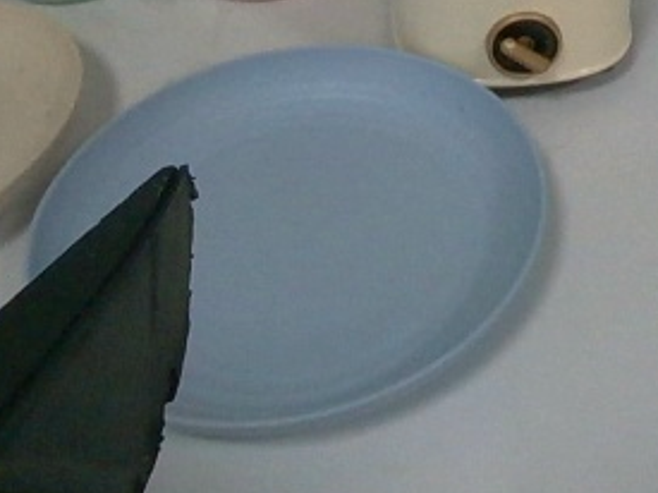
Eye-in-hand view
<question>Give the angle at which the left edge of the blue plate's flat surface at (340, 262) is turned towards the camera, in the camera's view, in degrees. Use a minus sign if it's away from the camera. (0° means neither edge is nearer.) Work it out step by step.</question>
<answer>Normal (right, down, forward): [-0.12, -0.68, -0.73]
Result: -9</answer>
